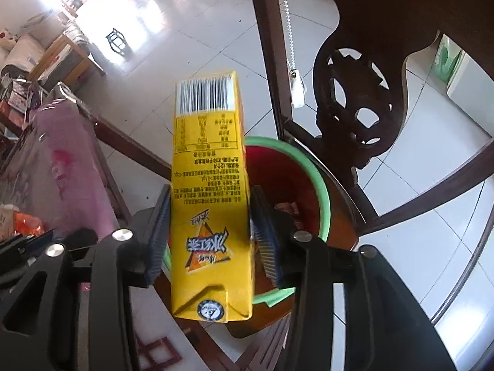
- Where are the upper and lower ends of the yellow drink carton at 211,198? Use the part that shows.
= 207,72 and 215,322
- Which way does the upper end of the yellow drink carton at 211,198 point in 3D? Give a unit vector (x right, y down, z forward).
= [-0.07, -0.99, 0.10]
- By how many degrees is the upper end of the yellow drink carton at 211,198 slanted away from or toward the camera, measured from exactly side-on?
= 4° away from the camera
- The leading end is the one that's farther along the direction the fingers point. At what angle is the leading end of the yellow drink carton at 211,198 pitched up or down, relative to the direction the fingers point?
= 57° up
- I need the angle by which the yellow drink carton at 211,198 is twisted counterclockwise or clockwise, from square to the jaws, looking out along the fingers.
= 2° counterclockwise
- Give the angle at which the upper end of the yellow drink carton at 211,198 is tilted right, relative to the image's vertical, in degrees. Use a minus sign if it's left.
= -2
